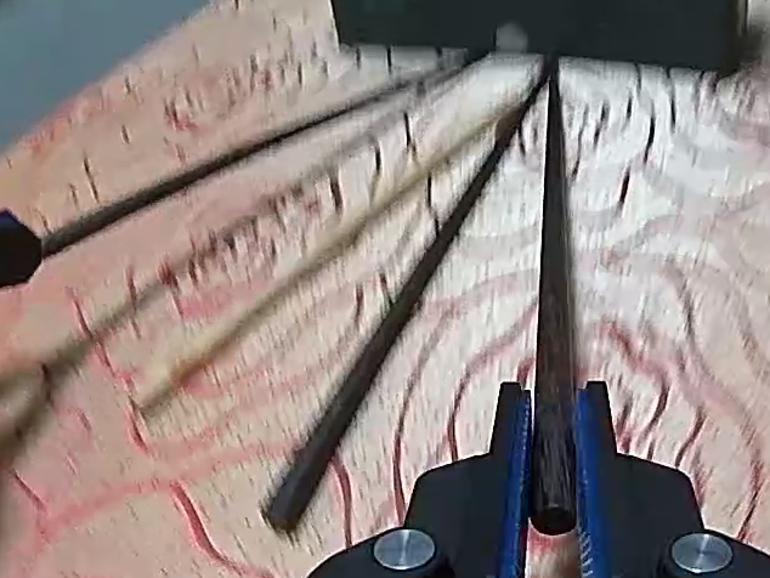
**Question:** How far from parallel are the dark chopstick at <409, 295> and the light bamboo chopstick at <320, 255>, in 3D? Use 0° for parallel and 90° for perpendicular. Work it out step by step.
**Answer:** Ends: upper <552, 63>; lower <274, 529>
Axis, lower to upper (right, down, forward): (0.41, -0.64, 0.65)
Other ends: right <512, 108>; left <136, 408>
Other axis, left to right: (0.66, -0.58, 0.48)
Result: 17 deg

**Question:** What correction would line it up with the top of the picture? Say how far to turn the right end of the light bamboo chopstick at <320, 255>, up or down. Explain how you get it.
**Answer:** Ends: right <512, 108>; left <136, 408>
Result: turn it down by 39 deg

